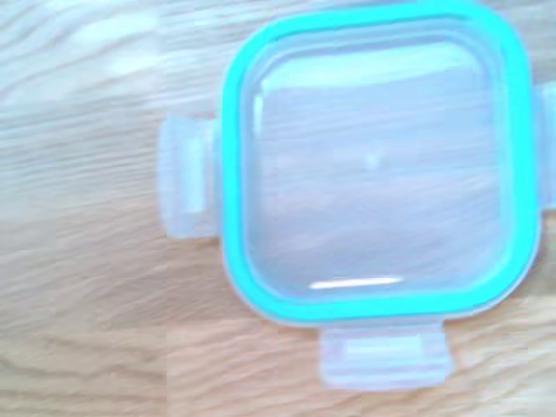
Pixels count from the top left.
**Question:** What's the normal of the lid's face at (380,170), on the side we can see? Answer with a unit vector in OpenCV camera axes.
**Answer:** (-0.09, -0.08, -0.99)

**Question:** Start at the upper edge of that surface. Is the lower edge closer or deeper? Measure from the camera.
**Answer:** Closer

